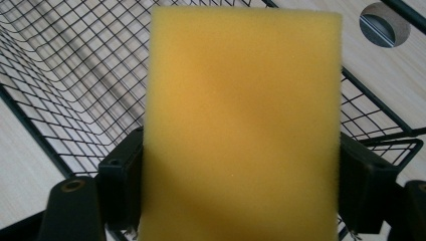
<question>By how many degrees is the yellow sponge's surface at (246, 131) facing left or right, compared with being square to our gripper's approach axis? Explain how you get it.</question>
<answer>Normal (right, down, forward): [0.00, 0.04, -1.00]
Fingers: [-0.01, -0.31, 0.95]
Result: 0°</answer>
